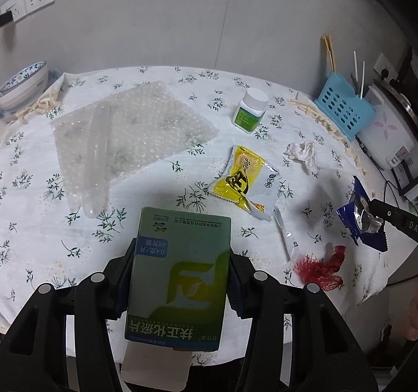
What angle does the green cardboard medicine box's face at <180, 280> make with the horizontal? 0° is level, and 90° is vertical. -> 5°
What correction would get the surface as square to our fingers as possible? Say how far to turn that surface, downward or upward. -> turn it 37° downward
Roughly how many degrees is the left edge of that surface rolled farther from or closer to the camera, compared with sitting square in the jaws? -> 0°
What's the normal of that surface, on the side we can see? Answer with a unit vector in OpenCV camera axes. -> (0.17, -0.38, -0.91)
